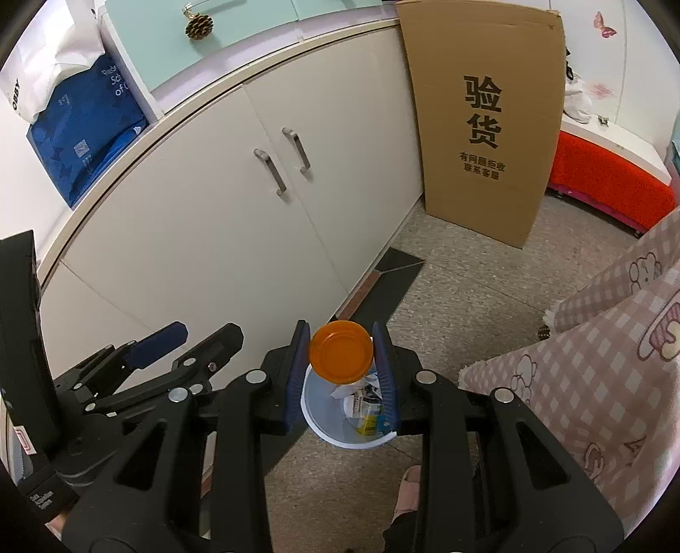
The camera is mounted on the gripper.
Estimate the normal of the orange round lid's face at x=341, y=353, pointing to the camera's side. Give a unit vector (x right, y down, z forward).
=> x=0.06, y=-0.20, z=-0.98
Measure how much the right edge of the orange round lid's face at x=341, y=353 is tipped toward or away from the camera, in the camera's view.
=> away by 4 degrees
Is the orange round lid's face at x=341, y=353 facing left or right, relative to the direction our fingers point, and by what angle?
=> right by 4 degrees
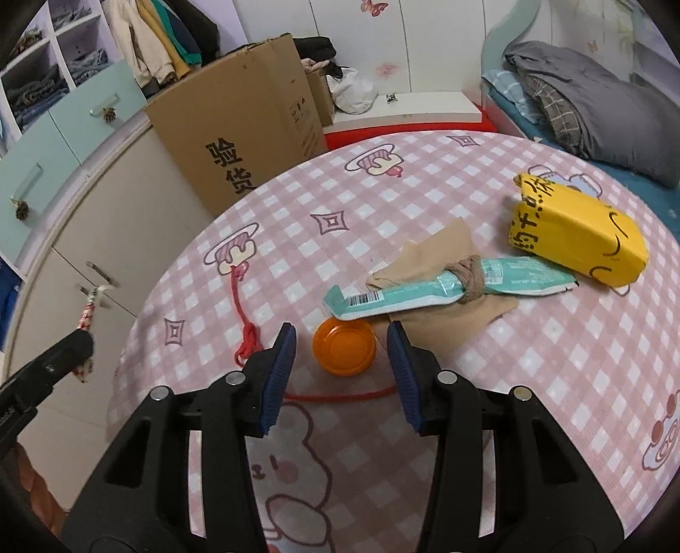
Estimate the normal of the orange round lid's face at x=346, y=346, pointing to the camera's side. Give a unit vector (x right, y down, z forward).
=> x=-0.15, y=-0.40, z=-0.90
